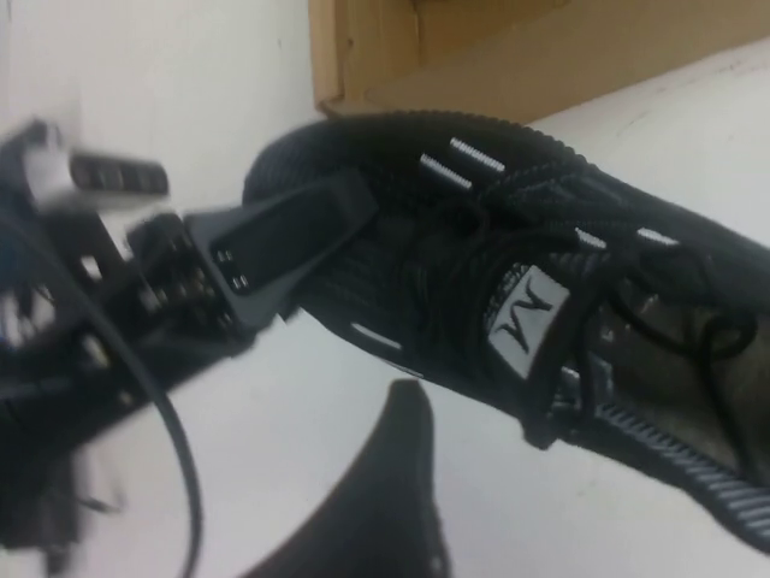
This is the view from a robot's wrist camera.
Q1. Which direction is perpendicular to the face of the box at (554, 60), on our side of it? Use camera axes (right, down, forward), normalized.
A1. [0.10, 0.98, -0.19]

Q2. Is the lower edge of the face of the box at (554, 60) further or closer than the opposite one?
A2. Further.

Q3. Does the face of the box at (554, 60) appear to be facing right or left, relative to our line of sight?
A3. Right.

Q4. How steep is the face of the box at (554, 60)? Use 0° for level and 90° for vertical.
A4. 88°.

